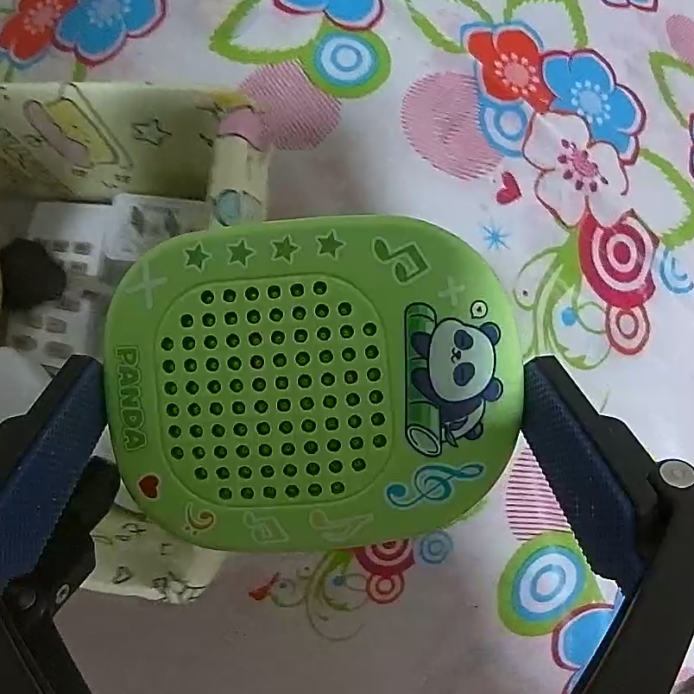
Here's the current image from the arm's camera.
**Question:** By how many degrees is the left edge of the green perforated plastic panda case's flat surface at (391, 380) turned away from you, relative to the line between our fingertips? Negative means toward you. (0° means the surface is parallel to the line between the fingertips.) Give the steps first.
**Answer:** Normal (right, down, forward): x=0.04, y=0.03, z=-1.00
Line between the fingertips: x=1.00, y=-0.01, z=0.07
Result: 1

